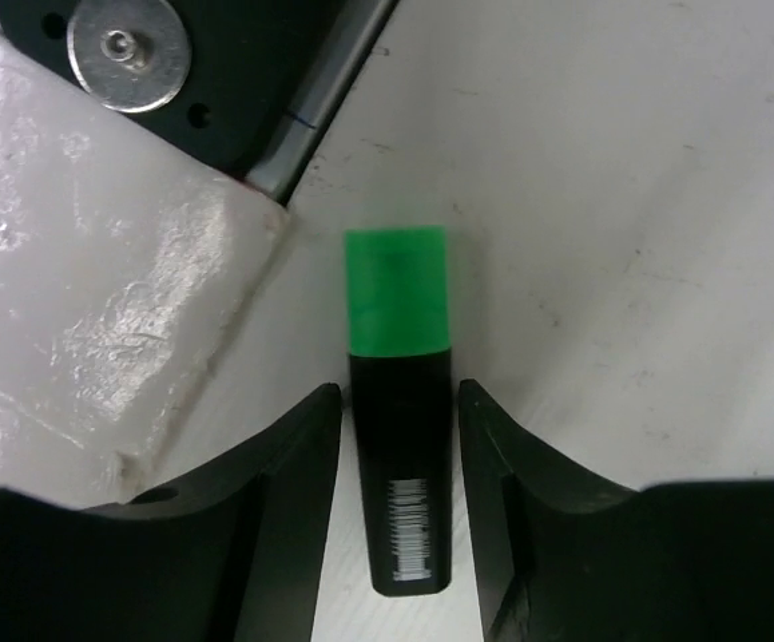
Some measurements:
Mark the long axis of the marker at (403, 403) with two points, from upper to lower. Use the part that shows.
(390, 228) and (417, 594)
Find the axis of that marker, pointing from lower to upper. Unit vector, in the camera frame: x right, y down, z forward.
(-0.07, -0.97, -0.23)
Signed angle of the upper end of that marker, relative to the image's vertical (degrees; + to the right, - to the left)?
-4
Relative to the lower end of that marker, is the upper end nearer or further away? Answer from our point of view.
Nearer
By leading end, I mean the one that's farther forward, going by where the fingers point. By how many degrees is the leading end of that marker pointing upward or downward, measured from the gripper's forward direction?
Upward by 54°
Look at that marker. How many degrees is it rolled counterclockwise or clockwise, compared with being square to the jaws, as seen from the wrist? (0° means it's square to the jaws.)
Counterclockwise by 3°
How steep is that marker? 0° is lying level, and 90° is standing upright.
3°
